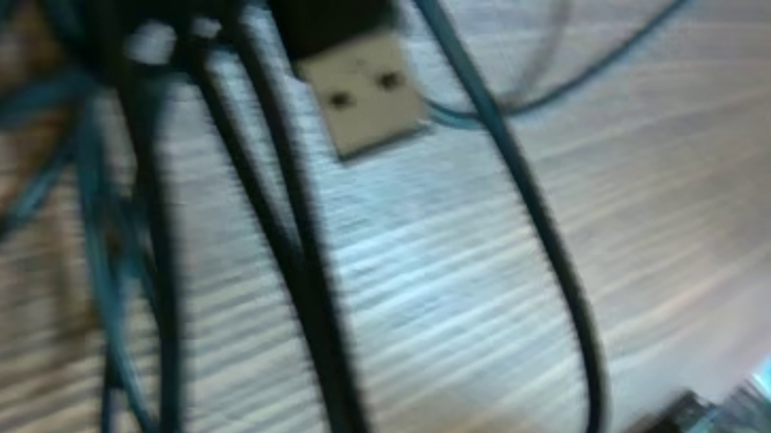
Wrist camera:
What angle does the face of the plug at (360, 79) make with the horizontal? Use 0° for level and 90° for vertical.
59°

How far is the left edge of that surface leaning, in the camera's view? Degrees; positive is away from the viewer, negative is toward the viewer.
8

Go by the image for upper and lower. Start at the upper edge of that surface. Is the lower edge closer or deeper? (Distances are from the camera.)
closer

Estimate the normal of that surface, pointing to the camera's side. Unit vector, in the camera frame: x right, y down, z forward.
(-0.10, -0.17, -0.98)

